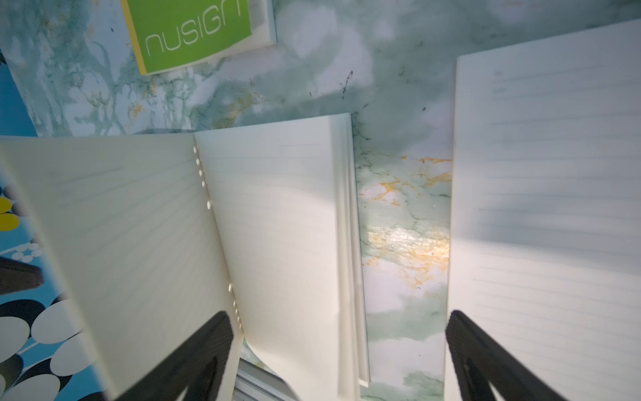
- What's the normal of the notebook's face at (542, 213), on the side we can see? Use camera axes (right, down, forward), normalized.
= [-0.45, 0.29, -0.84]
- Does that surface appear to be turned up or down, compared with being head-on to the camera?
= down
